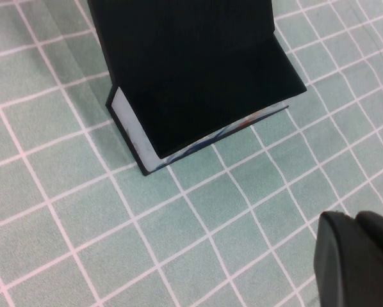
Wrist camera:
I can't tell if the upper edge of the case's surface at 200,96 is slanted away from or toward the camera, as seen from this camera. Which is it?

Away

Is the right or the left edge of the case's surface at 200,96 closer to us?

Left

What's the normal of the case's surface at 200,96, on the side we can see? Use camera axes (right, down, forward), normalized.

(0.39, -0.24, -0.89)

